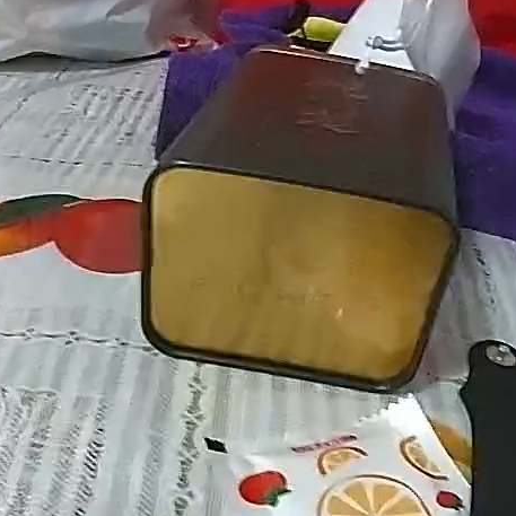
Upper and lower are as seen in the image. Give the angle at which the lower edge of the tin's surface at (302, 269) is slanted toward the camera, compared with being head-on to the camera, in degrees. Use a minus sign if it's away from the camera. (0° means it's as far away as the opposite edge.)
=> -33
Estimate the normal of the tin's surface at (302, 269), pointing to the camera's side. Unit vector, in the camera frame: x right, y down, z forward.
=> [-0.18, 0.52, -0.83]
